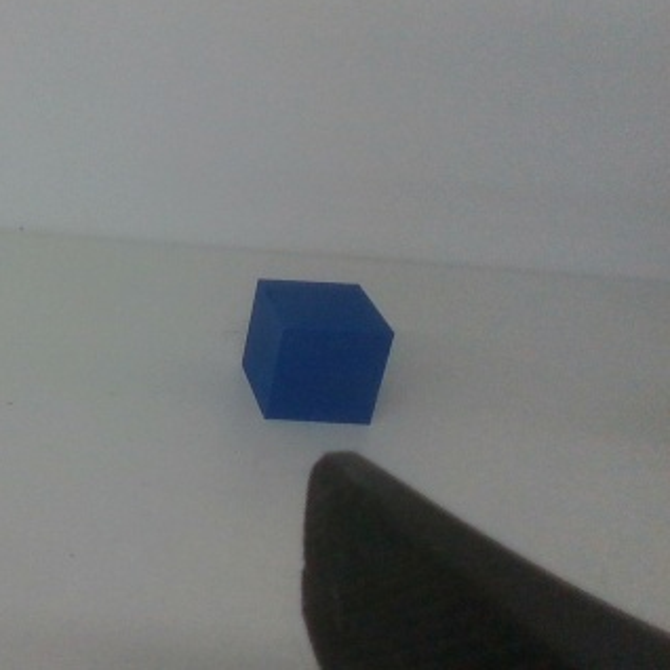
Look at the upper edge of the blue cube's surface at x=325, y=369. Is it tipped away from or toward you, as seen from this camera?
Toward me
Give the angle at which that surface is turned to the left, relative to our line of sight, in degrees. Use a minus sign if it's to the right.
-14
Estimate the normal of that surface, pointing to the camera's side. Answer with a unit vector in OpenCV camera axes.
[0.20, 0.55, -0.81]
